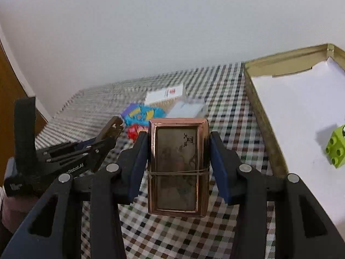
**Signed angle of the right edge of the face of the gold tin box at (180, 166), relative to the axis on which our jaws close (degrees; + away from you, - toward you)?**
-6

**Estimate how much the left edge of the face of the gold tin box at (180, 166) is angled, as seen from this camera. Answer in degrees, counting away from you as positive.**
5

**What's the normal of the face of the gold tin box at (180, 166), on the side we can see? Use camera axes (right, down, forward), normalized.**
[-0.14, -0.10, -0.99]

